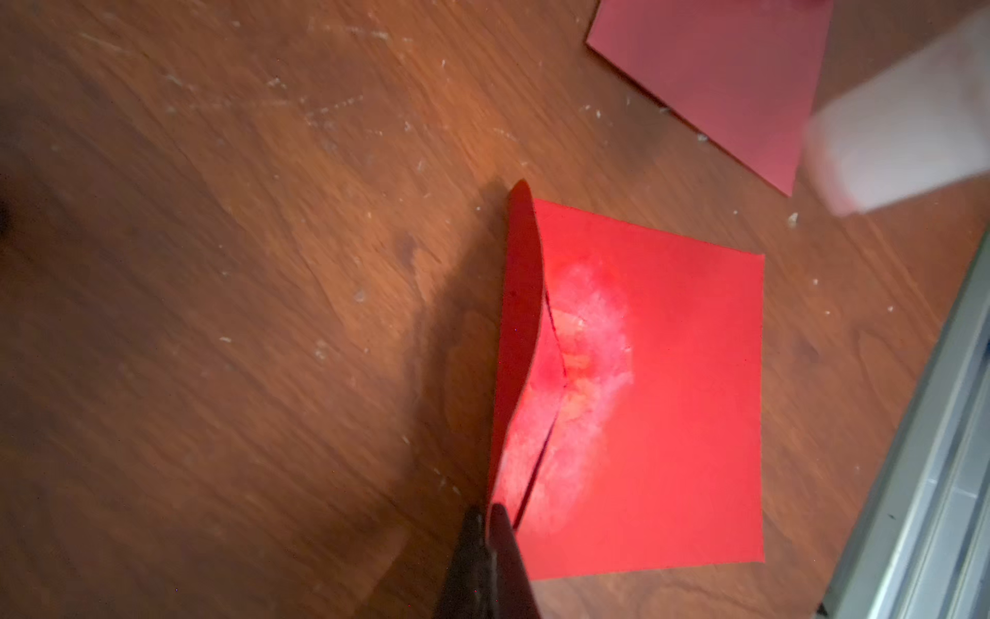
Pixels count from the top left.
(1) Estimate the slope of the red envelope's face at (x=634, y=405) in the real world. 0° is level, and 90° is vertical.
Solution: 2°
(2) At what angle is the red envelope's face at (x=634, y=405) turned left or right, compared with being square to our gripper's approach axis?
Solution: right by 22°
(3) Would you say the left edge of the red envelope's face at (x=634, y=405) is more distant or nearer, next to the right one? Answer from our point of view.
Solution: nearer
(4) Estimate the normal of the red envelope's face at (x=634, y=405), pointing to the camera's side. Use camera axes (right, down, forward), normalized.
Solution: [0.34, -0.11, -0.94]
